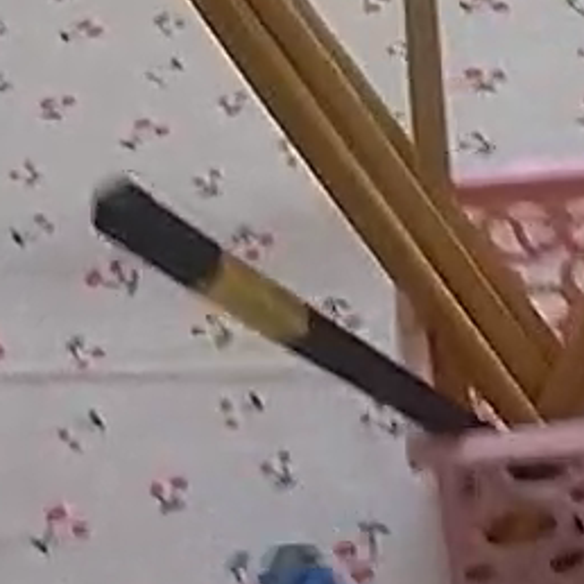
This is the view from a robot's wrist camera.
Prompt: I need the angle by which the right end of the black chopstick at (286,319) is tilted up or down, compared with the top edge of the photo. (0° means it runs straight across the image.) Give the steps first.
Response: Ends: right (479,439); left (96,195)
Result: down by 32 degrees

